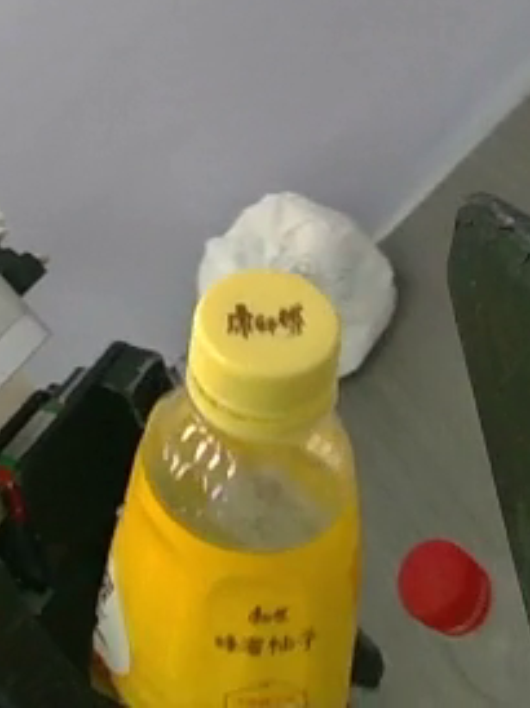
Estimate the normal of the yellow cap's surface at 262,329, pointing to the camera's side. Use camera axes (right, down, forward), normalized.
[0.08, -0.52, -0.85]
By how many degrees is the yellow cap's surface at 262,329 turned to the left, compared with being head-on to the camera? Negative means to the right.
-5
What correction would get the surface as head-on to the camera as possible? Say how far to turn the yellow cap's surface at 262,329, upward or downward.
Turn it 32° down.
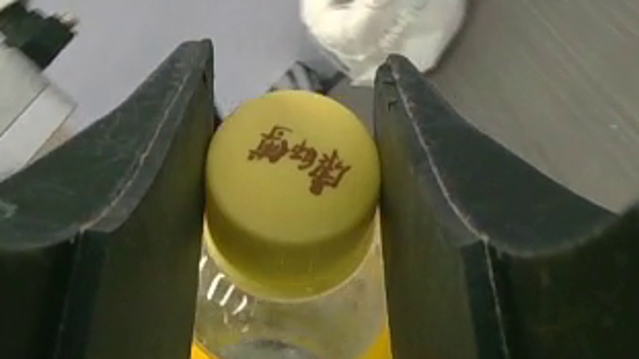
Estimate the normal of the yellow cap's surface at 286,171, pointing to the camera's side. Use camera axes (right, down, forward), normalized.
[0.08, -0.40, -0.91]
